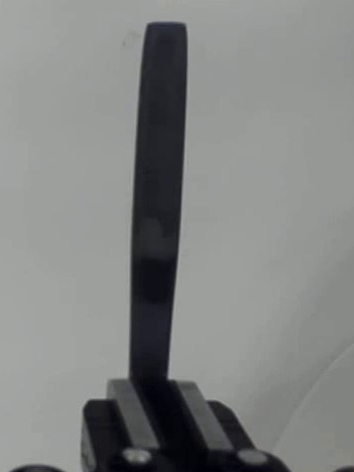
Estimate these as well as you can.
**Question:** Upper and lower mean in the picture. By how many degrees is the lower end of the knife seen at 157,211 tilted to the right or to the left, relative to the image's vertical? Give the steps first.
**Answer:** Ends: lower 150,383; upper 165,22
Result: 2 degrees to the left

